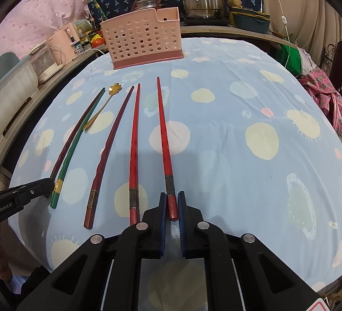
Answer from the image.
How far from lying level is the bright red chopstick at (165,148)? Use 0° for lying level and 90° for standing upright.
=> 1 deg
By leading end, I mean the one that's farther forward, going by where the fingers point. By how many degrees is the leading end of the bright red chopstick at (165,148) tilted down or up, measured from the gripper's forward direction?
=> 42 deg up
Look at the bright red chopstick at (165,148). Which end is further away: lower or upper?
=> the upper end
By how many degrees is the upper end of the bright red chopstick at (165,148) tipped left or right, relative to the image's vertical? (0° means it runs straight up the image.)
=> 6 deg left
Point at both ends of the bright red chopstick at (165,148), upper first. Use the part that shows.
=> (158,76) and (174,221)
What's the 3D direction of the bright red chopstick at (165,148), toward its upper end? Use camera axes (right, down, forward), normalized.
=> x=-0.11, y=-0.81, z=0.57
